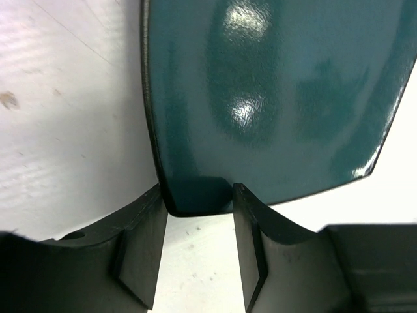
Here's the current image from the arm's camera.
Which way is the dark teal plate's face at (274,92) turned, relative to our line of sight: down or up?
Down

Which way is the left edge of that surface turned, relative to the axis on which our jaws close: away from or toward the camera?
Toward the camera

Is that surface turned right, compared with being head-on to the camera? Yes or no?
Yes

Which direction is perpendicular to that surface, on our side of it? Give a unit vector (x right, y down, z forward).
(0.38, 0.35, -0.86)

